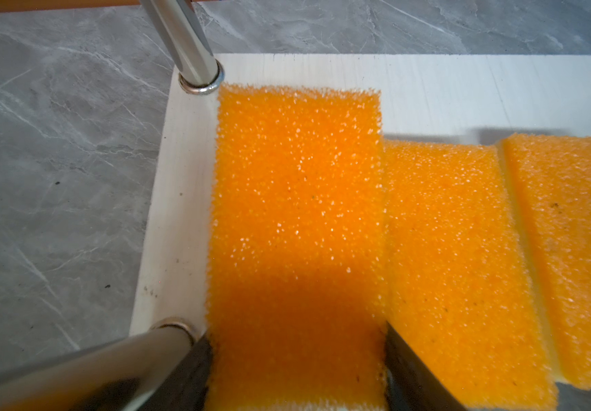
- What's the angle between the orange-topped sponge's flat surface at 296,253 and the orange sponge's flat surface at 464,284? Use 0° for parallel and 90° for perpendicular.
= 6 deg
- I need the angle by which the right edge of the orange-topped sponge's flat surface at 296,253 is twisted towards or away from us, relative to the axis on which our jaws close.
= Away from us by 4 deg
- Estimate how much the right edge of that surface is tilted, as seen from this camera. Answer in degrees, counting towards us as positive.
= -3
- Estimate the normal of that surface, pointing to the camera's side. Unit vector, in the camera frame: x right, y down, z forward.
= x=0.06, y=-0.20, z=-0.98
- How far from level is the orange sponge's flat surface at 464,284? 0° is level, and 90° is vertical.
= 1 deg
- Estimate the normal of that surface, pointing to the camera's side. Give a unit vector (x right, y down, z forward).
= x=0.01, y=-0.29, z=-0.96
